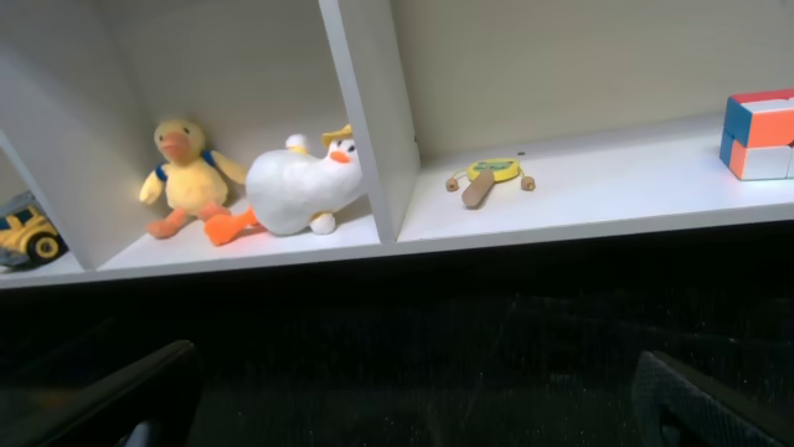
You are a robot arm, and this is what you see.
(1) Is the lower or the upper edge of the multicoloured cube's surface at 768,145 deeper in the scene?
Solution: The lower edge
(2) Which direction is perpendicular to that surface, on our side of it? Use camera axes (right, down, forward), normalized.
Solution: (-0.35, 0.46, -0.81)
